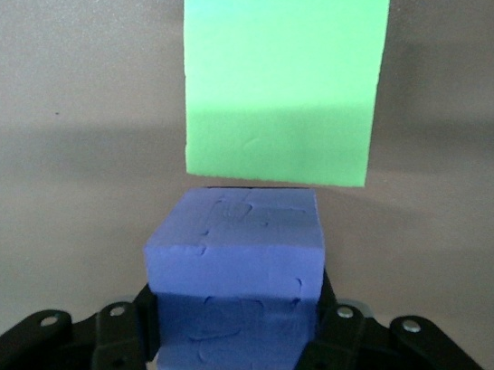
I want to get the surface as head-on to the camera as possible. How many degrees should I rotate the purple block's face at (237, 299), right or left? Turn it right by 9 deg
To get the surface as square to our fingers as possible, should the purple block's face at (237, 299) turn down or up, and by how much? Turn it up by 9 deg
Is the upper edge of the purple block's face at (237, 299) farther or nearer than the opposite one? Nearer
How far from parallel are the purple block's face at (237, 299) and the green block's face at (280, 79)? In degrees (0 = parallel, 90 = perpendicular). 2 deg
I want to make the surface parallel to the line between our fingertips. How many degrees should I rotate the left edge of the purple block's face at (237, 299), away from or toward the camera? Turn it toward the camera by 3 deg
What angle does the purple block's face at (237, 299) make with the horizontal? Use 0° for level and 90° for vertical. 2 deg
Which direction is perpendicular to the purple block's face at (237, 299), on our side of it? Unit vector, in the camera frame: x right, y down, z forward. x=-0.10, y=0.31, z=-0.94
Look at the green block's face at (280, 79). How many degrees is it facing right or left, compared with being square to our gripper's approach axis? Left by 5 deg
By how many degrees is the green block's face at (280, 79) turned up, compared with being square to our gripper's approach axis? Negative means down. -8
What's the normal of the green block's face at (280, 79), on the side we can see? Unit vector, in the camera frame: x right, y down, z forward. x=-0.13, y=0.30, z=-0.94
